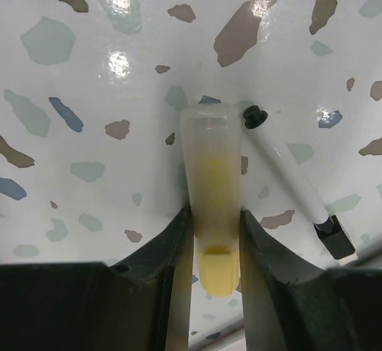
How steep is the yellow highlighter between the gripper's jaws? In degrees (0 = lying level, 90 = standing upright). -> 8 degrees
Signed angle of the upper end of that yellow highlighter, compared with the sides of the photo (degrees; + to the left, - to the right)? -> 4
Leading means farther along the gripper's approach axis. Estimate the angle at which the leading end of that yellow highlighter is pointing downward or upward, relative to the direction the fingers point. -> 71 degrees upward
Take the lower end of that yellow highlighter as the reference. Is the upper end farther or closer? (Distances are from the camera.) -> Closer
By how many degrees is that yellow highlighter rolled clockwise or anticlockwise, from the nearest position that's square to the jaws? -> 3 degrees anticlockwise
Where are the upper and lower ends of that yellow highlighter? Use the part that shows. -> (209, 103) and (221, 296)
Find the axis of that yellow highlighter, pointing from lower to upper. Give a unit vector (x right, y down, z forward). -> [-0.10, -0.87, -0.49]
